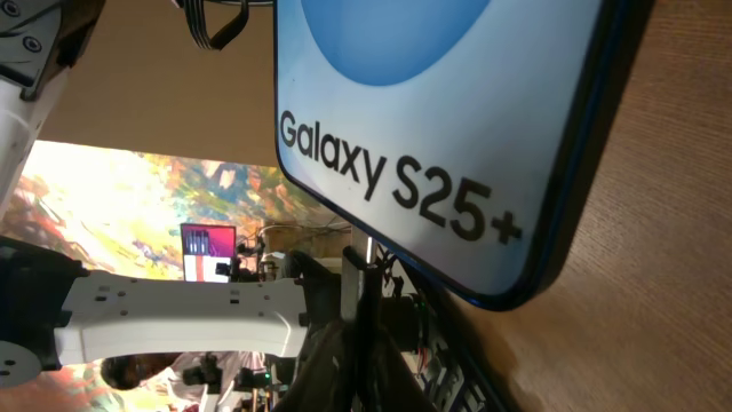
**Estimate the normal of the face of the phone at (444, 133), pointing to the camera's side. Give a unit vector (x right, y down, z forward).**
[-0.77, 0.15, -0.62]

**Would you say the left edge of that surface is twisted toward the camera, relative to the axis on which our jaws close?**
No.

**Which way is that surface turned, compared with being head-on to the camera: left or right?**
Left.

